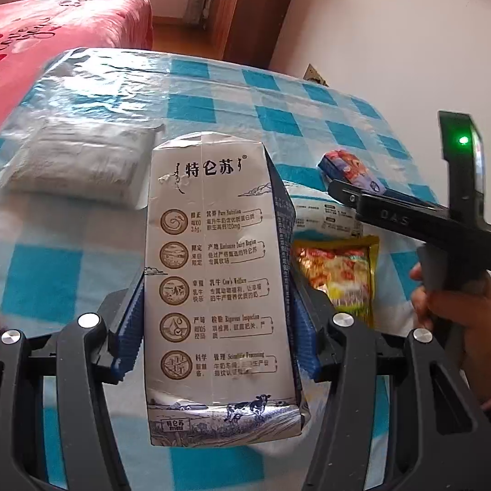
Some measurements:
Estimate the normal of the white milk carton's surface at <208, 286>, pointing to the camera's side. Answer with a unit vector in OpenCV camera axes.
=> (-0.02, -0.29, -0.96)
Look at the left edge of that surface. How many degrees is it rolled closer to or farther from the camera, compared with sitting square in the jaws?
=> farther by 7°
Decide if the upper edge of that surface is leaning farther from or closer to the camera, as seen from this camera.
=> farther
